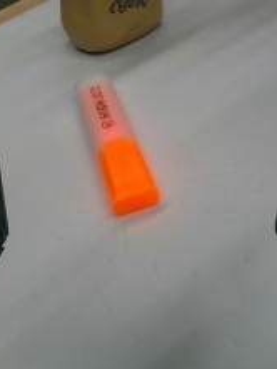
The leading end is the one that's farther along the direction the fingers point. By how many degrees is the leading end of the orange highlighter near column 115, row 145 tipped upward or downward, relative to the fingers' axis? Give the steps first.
Ends: upper column 91, row 77; lower column 138, row 210
Axis, lower to upper (right, down, forward): x=-0.26, y=-0.69, z=0.68
Fingers: x=-0.04, y=-0.26, z=0.97
Result: upward by 30°
